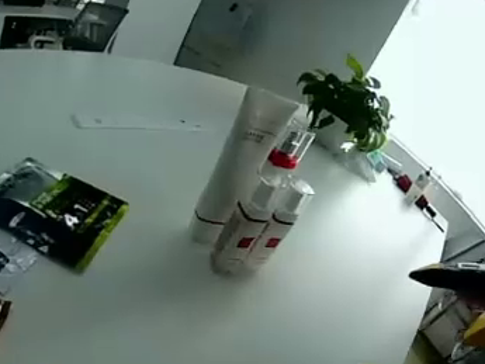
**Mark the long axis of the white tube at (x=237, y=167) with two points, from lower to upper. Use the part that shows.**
(x=197, y=241) and (x=277, y=93)

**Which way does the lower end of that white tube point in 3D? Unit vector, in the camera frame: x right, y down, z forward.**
[-0.45, 0.80, 0.39]

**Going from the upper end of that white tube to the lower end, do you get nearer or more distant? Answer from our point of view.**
More distant.

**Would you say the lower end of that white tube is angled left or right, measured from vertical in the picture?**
Left.

